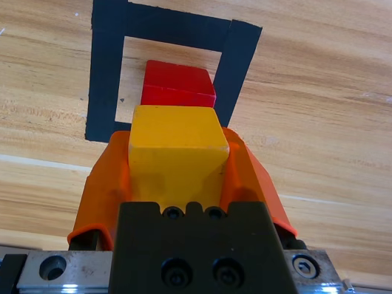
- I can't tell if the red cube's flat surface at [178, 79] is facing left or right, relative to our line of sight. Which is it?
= Right.
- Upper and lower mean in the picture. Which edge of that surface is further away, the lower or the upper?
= The upper edge.
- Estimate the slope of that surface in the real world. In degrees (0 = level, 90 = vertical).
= 90 deg.
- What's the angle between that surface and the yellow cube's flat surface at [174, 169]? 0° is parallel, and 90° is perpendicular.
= 87 deg.
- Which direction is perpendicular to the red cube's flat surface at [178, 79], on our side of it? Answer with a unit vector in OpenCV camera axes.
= (0.22, -0.80, -0.56)
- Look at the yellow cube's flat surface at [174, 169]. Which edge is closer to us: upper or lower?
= The upper edge.
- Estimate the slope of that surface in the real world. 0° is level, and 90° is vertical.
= 3 deg.
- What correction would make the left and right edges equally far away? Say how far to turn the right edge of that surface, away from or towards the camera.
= Turn it towards the camera by 4 deg.
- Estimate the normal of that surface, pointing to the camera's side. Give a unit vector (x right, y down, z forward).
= (0.12, 0.54, -0.83)
